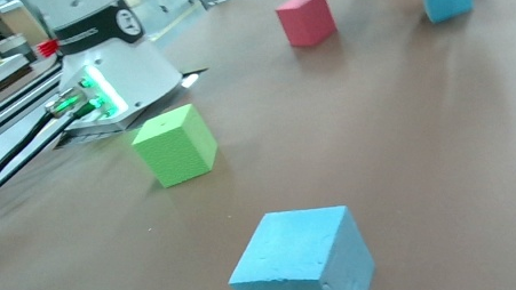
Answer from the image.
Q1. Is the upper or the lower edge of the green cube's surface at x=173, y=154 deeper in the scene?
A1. The lower edge.

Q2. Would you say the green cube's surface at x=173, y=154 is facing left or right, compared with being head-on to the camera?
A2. Left.

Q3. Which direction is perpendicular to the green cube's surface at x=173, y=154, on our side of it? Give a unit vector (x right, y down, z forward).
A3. x=-0.08, y=0.46, z=-0.88

